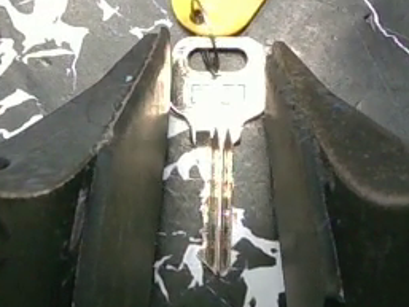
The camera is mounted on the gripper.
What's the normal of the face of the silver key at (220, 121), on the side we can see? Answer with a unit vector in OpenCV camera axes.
(-0.03, -0.10, -0.99)
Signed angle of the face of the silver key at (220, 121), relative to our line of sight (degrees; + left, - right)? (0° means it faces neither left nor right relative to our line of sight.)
1
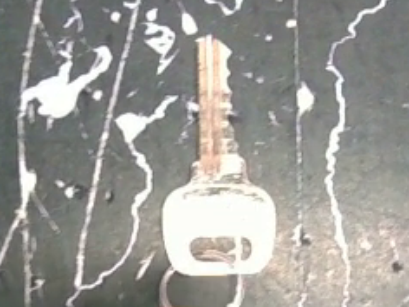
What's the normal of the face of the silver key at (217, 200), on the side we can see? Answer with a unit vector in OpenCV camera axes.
(0.06, -0.22, -0.97)
